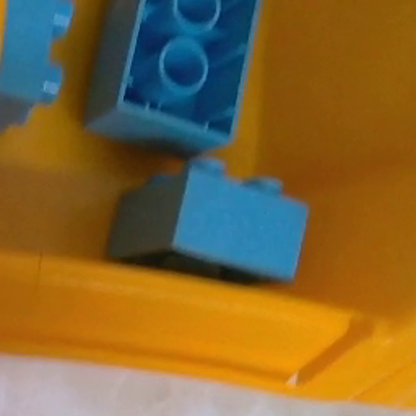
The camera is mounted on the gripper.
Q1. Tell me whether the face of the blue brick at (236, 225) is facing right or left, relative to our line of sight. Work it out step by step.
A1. Normal (right, down, forward): (0.55, -0.17, -0.82)
Result: right

